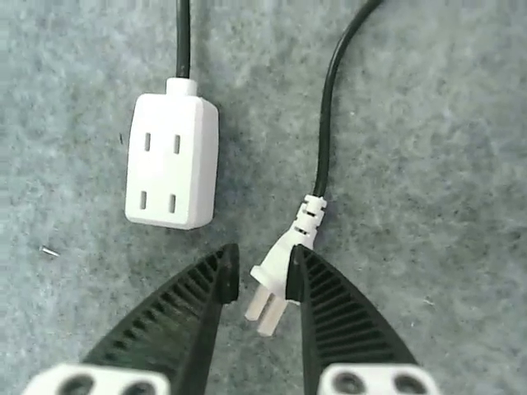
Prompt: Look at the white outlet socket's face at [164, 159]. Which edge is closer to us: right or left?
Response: right

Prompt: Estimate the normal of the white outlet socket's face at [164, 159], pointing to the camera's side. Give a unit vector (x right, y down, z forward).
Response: (-0.27, 0.04, -0.96)

